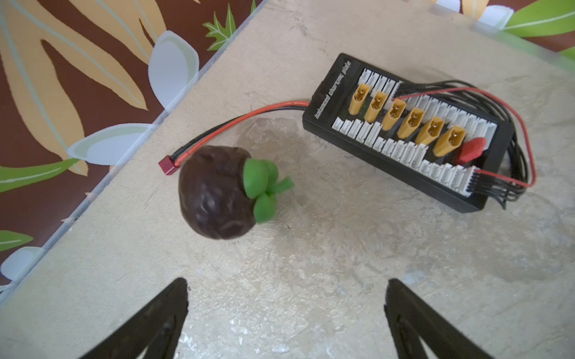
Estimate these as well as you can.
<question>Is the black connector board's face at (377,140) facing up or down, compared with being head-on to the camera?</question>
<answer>up</answer>
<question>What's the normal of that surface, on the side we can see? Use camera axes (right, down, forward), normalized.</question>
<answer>(-0.11, -0.22, -0.97)</answer>
